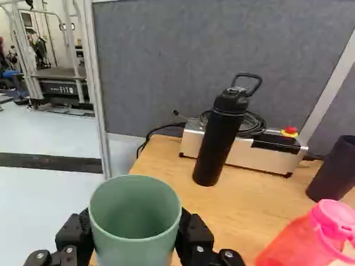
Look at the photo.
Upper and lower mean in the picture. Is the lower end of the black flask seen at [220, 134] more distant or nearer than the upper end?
more distant
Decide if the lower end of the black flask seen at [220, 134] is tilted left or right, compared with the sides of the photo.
left
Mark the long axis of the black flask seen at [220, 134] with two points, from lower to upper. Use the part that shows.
[201, 185] and [243, 72]
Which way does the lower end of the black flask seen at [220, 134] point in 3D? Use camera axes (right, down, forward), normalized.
x=-0.18, y=0.92, z=0.34
